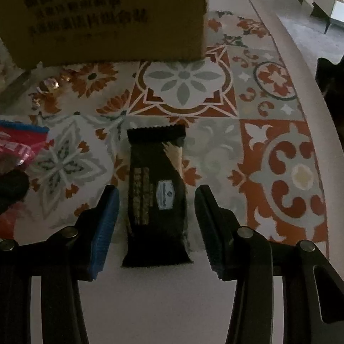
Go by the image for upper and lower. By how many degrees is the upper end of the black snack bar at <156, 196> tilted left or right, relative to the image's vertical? 0°
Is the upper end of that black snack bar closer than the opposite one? no
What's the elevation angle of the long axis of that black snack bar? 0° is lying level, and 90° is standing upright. 0°
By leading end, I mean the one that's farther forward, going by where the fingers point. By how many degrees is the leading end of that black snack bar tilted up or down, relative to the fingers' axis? 42° up
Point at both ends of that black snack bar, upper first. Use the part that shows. <156, 124> and <156, 267>
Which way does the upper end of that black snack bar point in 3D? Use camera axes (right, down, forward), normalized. [-0.03, -0.92, 0.38]
